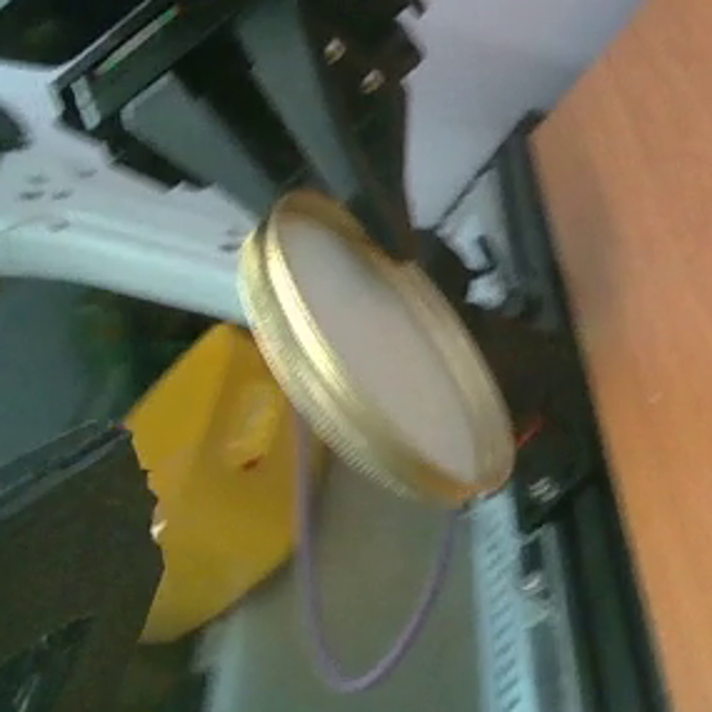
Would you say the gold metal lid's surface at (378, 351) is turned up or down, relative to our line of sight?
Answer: up
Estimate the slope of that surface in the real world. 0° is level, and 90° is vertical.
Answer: 75°
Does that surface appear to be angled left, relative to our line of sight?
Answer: no
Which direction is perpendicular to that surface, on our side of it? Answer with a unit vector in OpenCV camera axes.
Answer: (0.72, -0.58, -0.38)
